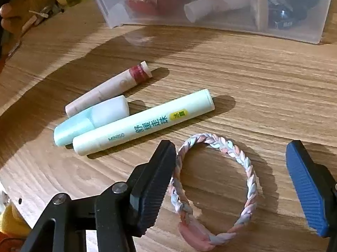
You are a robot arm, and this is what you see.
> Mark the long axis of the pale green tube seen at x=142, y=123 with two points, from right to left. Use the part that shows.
x=211, y=97 and x=74, y=149
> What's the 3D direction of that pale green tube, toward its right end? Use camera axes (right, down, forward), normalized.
[0.93, -0.35, -0.15]
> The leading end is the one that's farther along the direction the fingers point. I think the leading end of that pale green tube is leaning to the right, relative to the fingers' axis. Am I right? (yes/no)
yes
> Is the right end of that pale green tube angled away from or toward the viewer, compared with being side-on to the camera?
toward
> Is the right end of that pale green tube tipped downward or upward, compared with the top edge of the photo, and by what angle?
20 degrees up
